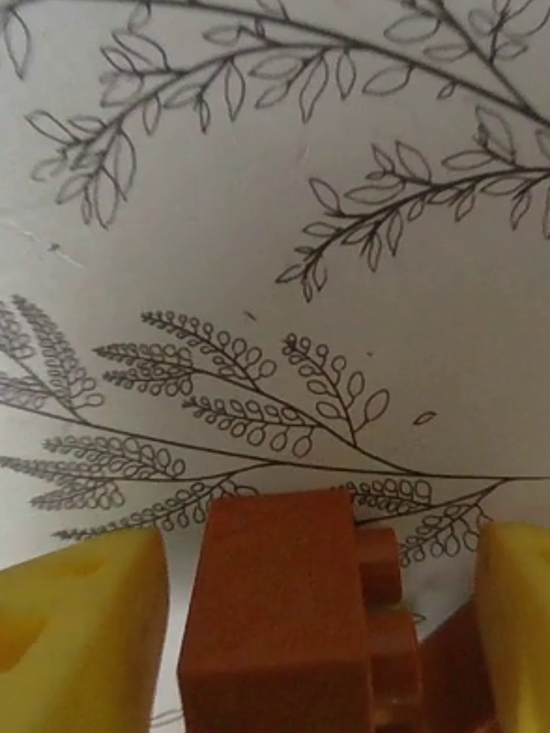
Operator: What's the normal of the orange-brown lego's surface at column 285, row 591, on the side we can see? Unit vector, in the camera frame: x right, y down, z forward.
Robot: [-0.08, -0.92, -0.38]
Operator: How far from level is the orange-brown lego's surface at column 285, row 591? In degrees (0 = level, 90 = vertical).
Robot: 90 degrees
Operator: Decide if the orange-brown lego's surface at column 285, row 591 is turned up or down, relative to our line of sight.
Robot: up
